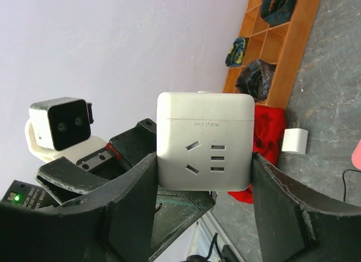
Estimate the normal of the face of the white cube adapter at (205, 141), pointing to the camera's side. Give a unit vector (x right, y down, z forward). x=-0.09, y=0.09, z=-0.99
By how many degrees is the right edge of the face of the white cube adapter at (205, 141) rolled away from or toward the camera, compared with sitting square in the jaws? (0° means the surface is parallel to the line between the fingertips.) 2 deg away from the camera
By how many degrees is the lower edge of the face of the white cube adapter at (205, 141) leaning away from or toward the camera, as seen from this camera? 8 deg away from the camera
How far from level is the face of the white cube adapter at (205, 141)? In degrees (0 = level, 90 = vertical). 72 deg
